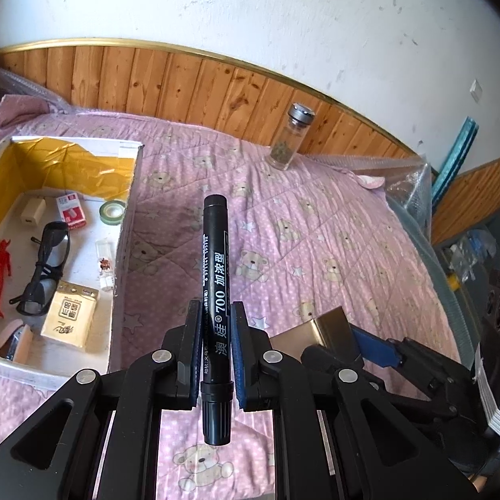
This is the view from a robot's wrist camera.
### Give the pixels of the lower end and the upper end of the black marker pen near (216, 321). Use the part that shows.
(218, 445) and (215, 194)

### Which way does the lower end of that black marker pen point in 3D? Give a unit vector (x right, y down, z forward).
x=0.07, y=0.92, z=-0.38

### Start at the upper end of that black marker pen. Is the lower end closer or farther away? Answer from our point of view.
closer

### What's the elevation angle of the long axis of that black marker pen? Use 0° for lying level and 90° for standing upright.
16 deg

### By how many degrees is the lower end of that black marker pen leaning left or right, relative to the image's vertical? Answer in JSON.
{"direction": "right", "degrees": 1}

